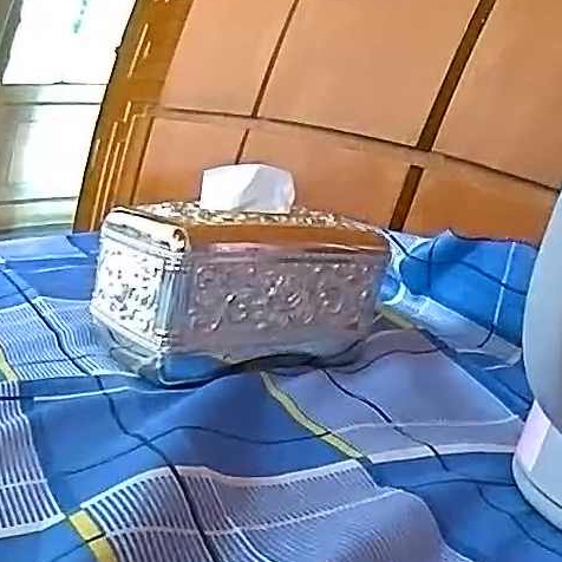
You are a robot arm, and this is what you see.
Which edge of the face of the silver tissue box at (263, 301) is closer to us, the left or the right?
the left edge

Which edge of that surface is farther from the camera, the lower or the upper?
the lower edge

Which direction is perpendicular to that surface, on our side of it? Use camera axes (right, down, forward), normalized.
x=0.55, y=0.24, z=-0.80

